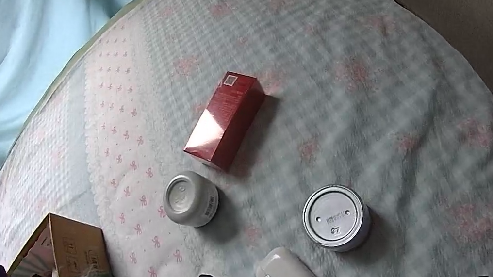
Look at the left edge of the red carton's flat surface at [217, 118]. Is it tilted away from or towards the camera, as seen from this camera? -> Away
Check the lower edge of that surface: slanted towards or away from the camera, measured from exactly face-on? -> Towards
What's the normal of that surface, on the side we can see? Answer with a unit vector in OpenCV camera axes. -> [-0.37, -0.38, -0.85]
